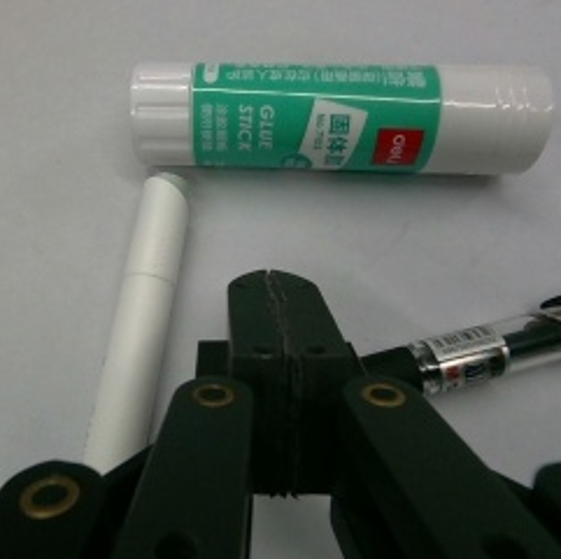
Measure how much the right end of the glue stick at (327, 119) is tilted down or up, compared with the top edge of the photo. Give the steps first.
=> Ends: right (550, 125); left (131, 114)
Result: down by 2 degrees
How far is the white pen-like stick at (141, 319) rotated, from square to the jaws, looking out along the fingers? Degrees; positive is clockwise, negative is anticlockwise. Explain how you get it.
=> Ends: upper (172, 174); lower (108, 472)
Axis, lower to upper (right, down, forward): x=0.11, y=-0.93, z=0.36
Fingers: x=-0.11, y=-0.31, z=0.95
Result: 11
